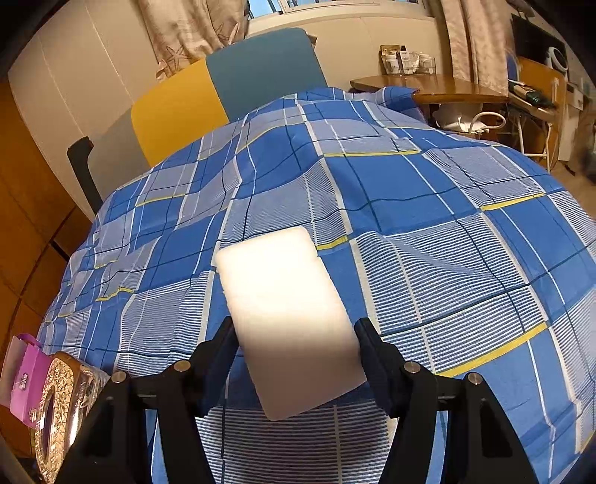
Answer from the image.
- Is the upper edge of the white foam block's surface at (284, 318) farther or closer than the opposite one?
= farther
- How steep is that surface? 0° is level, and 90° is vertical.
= 20 degrees
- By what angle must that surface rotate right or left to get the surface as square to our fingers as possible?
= turn it left by 1 degree
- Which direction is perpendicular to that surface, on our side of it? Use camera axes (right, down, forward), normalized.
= [0.02, -0.57, -0.82]
